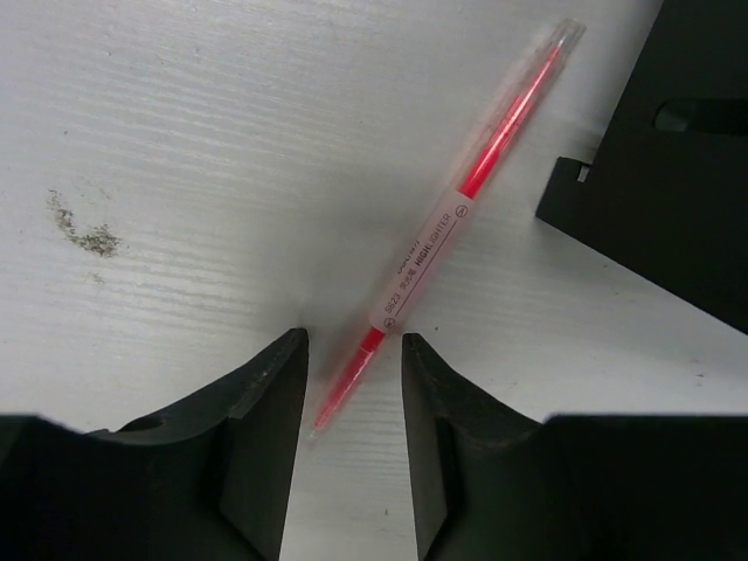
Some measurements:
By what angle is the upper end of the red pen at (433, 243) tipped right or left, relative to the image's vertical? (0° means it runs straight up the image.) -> Right by 32°
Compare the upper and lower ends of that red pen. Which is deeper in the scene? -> The lower end
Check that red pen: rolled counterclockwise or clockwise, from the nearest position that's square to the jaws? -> Clockwise
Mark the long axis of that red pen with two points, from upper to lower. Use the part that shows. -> (574, 20) and (311, 435)
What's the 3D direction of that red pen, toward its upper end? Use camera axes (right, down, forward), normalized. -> (0.50, -0.82, -0.26)
